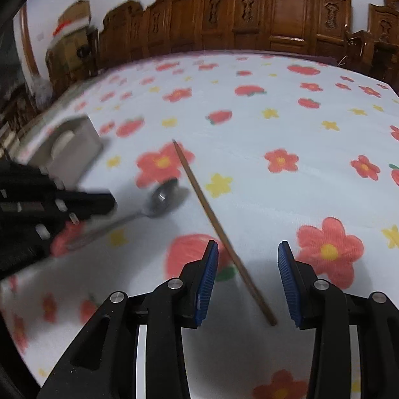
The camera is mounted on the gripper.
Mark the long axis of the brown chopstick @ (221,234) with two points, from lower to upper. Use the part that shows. (276,324) and (173,139)
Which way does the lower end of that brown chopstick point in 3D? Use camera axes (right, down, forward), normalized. [0.35, 0.70, -0.62]
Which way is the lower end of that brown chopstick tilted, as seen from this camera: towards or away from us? Towards
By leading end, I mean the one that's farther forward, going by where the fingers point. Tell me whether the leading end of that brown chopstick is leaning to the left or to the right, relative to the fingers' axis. Left
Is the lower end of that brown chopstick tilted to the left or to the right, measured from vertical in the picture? Right
